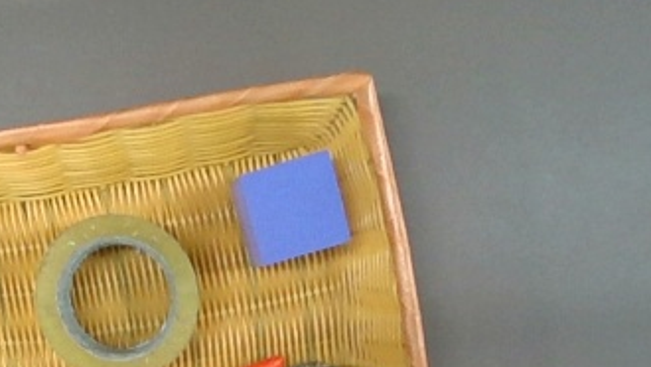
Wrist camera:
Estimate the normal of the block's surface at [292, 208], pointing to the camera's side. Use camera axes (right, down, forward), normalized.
x=0.19, y=-0.12, z=-0.97
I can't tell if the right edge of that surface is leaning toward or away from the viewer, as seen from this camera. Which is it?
Away
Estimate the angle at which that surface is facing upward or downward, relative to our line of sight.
5 degrees up
